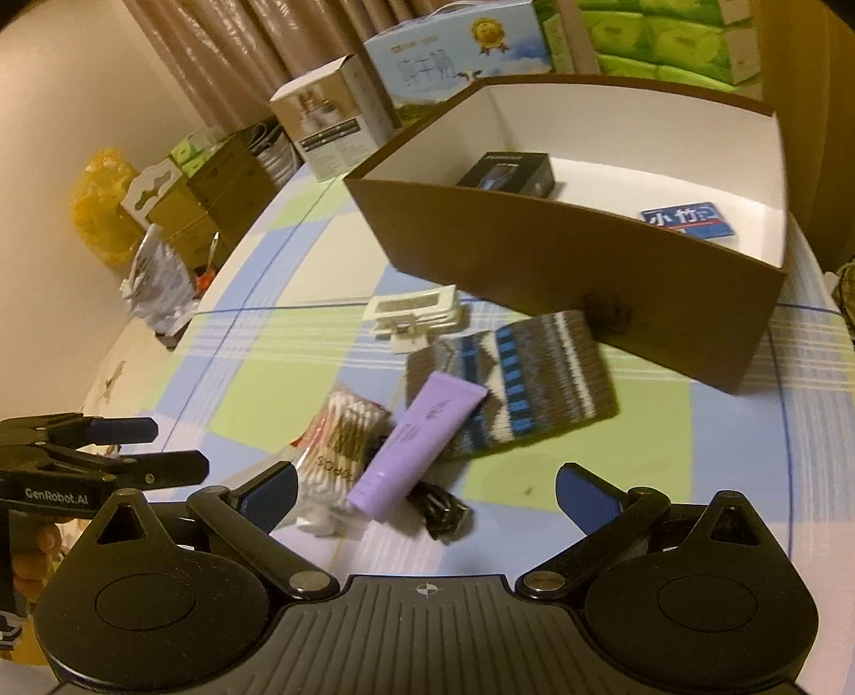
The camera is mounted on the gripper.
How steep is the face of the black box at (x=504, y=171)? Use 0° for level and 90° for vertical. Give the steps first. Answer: Normal (right, down, forward): [-0.34, -0.58, -0.74]
Up: [-0.36, -0.57, -0.74]
Result: 1 degree
